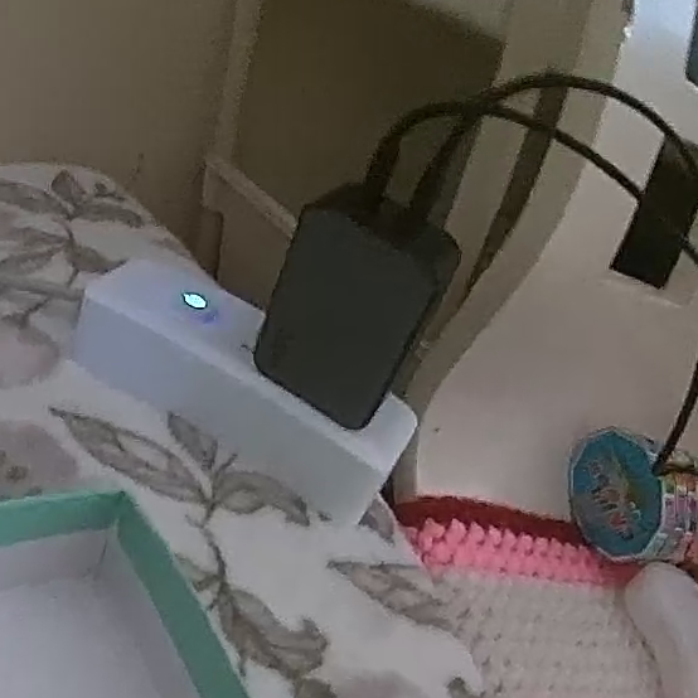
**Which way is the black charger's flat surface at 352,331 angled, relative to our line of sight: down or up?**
Down

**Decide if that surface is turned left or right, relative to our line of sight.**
Left

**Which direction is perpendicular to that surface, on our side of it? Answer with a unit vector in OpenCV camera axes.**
[-0.29, 0.38, -0.88]

